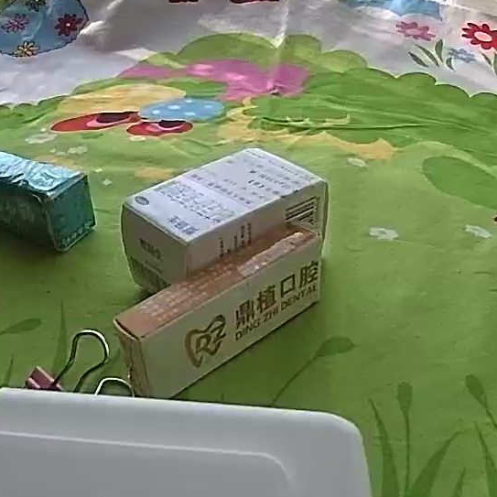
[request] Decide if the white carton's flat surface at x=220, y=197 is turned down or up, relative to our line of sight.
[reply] up
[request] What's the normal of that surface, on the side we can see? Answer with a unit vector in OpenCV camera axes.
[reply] (-0.01, -0.81, -0.59)
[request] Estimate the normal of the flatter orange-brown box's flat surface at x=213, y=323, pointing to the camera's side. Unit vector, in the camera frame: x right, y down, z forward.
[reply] (0.67, 0.36, -0.65)
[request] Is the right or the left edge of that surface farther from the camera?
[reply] the right edge
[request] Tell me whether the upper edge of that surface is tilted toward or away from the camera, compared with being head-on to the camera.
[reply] toward
